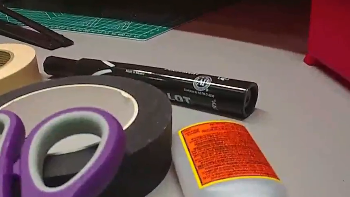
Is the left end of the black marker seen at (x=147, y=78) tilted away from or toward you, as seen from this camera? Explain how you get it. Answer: Ends: left (x=44, y=56); right (x=256, y=105)
Axis, right to left (right, down, forward): (-0.84, -0.24, 0.48)
Result: Away.
